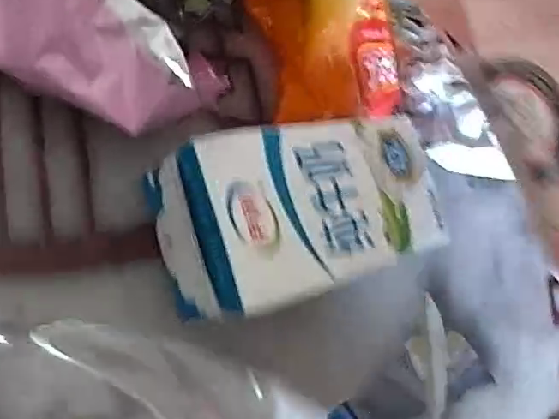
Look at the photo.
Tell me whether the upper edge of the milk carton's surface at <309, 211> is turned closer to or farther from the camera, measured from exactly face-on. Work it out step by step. Normal (right, down, forward): x=0.61, y=-0.26, z=-0.75
Result: Farther.
